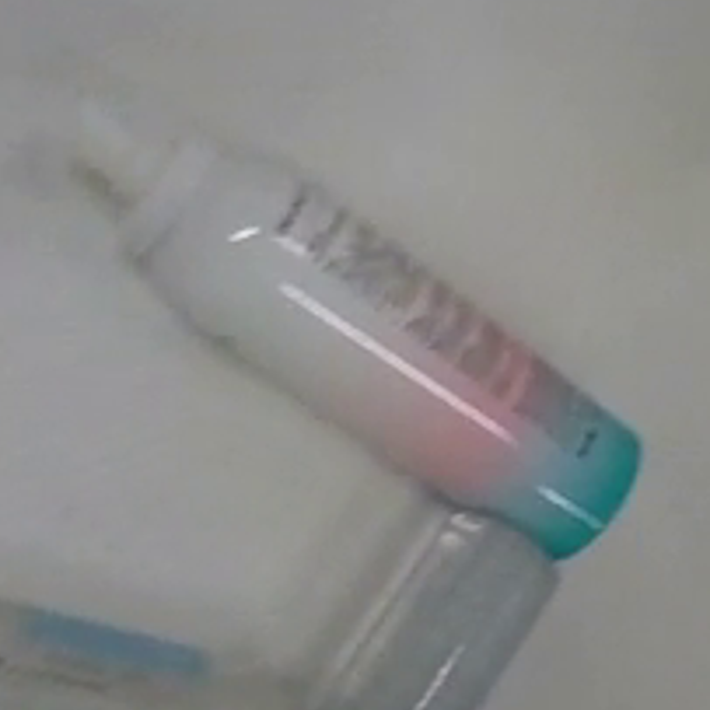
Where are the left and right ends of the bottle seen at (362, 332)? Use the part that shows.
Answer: (69, 129) and (618, 510)
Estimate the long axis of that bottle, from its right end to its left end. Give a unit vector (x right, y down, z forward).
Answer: (-0.81, -0.56, -0.17)
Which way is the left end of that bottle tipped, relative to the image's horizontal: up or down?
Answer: up
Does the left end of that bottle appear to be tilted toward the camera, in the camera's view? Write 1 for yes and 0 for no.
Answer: 1
